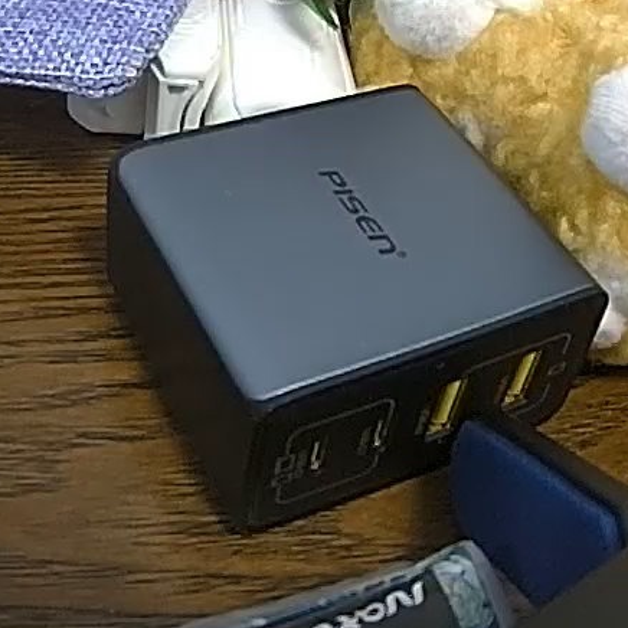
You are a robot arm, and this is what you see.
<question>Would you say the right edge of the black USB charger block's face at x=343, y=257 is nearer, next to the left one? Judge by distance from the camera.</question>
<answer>nope</answer>
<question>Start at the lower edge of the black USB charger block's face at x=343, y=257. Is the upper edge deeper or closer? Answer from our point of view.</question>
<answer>deeper</answer>
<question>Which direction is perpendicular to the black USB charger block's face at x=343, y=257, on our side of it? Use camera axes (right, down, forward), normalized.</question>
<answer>(0.12, -0.66, -0.75)</answer>
